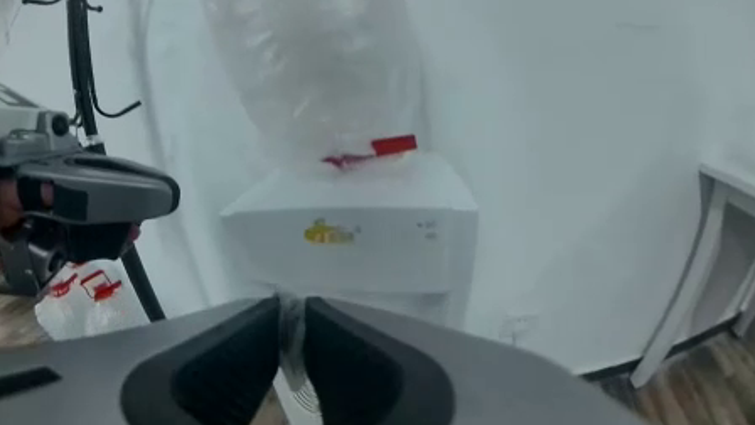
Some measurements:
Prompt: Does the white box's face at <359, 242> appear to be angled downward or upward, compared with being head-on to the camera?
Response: downward

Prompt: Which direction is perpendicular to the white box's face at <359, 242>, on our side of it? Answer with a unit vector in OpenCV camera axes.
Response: x=-0.04, y=0.42, z=-0.91

